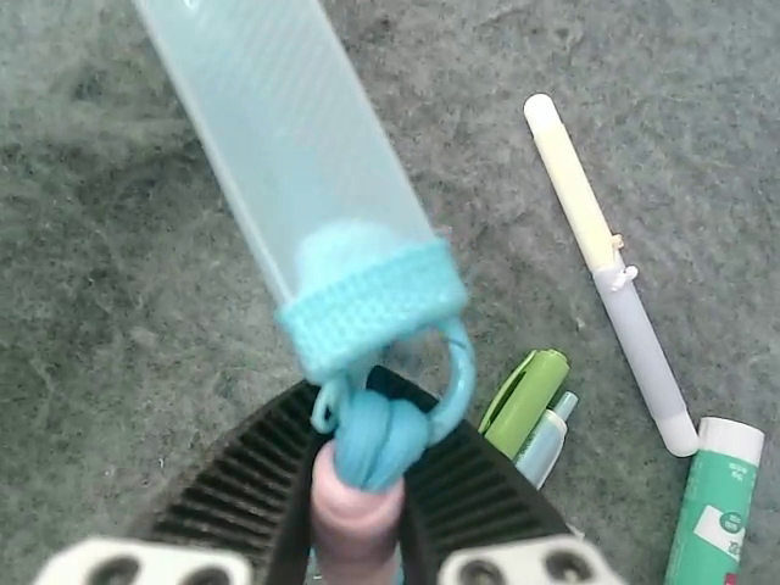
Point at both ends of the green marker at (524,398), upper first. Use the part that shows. (554,350) and (494,446)
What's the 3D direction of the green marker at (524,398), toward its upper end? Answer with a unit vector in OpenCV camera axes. (0.58, -0.77, 0.26)
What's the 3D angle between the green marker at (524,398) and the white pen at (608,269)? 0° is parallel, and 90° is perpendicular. 56 degrees
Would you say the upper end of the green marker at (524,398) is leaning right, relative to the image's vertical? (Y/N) Y
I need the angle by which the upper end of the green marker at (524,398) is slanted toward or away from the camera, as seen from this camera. 14 degrees away
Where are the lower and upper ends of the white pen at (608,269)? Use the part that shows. (688,455) and (533,95)
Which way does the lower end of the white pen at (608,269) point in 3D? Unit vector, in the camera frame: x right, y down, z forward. (0.34, 0.93, -0.15)
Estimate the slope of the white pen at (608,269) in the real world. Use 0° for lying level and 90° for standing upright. 0 degrees
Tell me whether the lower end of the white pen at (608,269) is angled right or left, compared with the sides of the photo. right
